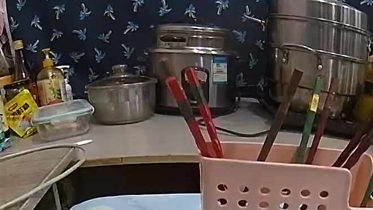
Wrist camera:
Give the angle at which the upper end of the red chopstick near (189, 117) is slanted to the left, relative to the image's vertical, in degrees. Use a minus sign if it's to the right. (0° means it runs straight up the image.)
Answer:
25
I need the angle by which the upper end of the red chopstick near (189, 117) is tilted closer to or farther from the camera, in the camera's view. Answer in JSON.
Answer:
{"direction": "closer", "degrees": 27}
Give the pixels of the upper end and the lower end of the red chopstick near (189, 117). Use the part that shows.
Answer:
(169, 76) and (208, 159)
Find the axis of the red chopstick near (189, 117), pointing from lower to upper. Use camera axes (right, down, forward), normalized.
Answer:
(-0.36, -0.84, -0.42)
